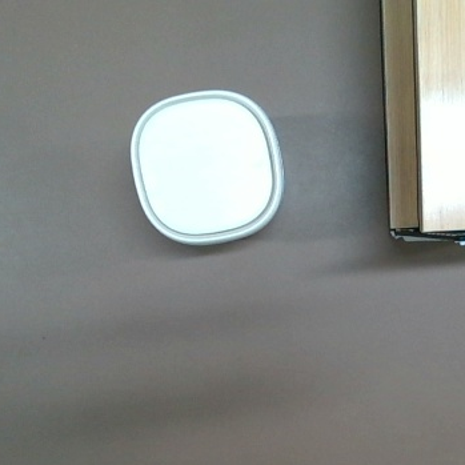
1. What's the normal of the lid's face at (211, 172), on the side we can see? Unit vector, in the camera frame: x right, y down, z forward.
(-0.09, -0.03, -1.00)
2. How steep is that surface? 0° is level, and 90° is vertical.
3 deg
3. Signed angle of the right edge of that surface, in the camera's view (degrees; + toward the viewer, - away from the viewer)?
7
